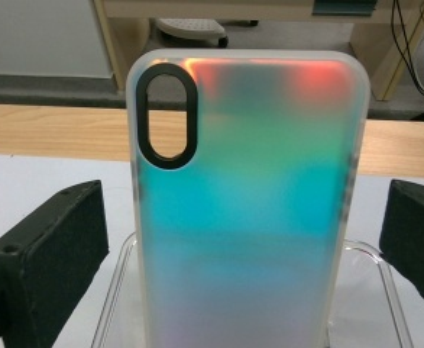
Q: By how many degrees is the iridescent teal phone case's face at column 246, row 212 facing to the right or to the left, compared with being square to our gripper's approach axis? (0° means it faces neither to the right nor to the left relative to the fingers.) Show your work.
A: Normal (right, down, forward): x=-0.07, y=0.36, z=-0.93
Fingers: x=0.01, y=-0.31, z=0.95
Result: To the left by 3 deg
